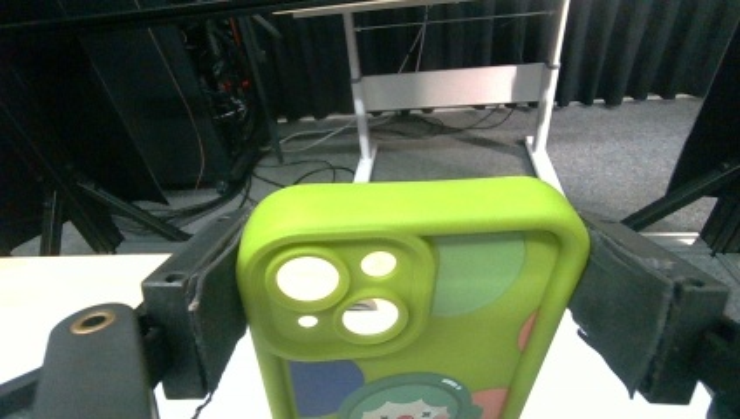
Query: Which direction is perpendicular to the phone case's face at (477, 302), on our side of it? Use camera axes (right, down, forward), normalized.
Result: [0.09, 0.46, -0.88]
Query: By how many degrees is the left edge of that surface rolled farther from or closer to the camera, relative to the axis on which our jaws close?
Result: Closer by 5°
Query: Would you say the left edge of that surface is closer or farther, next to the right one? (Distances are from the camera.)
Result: Closer
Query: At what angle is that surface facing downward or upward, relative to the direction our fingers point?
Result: Down by 9°
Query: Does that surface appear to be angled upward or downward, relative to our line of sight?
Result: Down
